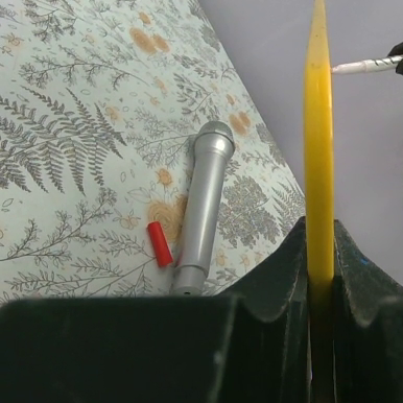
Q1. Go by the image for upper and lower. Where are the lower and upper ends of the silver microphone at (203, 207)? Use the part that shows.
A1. (188, 295) and (217, 122)

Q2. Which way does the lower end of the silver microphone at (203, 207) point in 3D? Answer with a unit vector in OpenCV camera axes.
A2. (-0.11, 0.73, -0.68)

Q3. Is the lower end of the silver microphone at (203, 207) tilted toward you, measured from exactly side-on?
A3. Yes

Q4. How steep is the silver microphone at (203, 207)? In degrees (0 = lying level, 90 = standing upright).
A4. 2 degrees

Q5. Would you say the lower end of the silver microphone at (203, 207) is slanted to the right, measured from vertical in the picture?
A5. No

